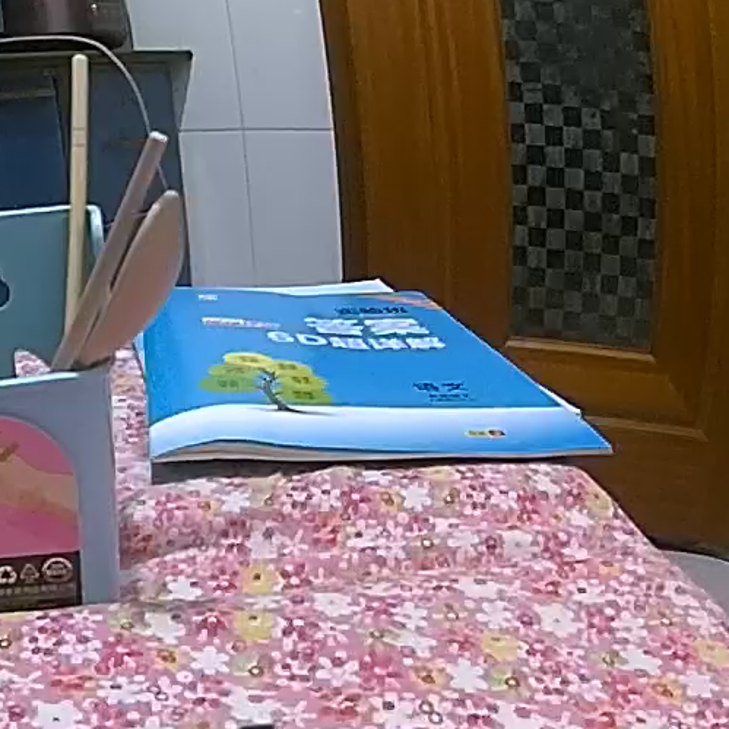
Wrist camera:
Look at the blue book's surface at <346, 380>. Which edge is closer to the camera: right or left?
left
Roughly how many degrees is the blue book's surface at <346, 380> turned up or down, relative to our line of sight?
up by 73 degrees
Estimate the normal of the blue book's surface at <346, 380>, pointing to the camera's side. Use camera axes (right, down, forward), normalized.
x=0.09, y=-0.96, z=-0.27
